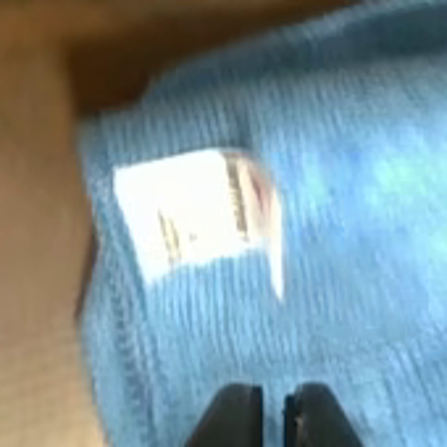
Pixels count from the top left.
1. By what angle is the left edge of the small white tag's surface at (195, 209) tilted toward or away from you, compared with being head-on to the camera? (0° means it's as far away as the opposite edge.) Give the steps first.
Normal (right, down, forward): (0.15, 0.44, -0.89)
Result: toward by 8 degrees
